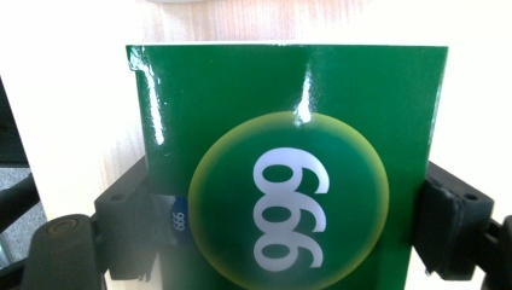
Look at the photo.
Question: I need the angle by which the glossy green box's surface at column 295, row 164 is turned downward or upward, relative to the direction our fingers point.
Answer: Up by 5 degrees

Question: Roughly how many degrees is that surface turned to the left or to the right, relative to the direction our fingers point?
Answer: Left by 1 degree

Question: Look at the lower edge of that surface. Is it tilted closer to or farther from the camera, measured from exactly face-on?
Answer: Farther

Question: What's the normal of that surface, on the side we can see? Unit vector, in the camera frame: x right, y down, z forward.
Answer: [-0.01, 0.23, -0.97]

